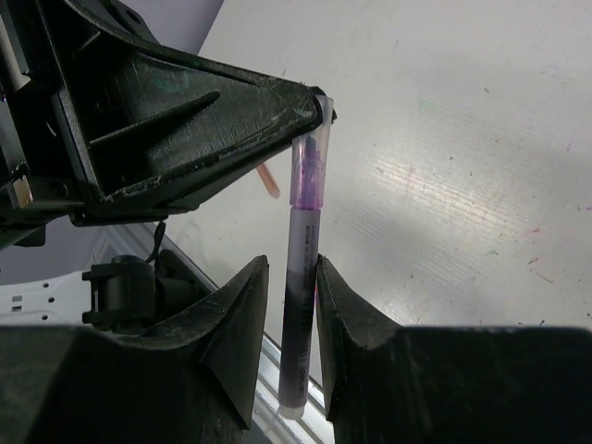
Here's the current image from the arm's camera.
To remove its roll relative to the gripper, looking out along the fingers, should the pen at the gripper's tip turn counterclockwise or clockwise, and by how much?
Turn it 6° counterclockwise.
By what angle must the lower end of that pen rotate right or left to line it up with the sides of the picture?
Turn it 4° right.
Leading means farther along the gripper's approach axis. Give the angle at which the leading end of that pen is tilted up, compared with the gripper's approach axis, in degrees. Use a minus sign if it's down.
46
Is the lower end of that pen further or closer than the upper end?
Further.
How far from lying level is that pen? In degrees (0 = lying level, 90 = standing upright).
14°.
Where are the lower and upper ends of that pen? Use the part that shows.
x=291, y=418 and x=315, y=95
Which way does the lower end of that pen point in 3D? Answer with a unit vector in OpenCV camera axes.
[-0.07, 0.99, 0.12]
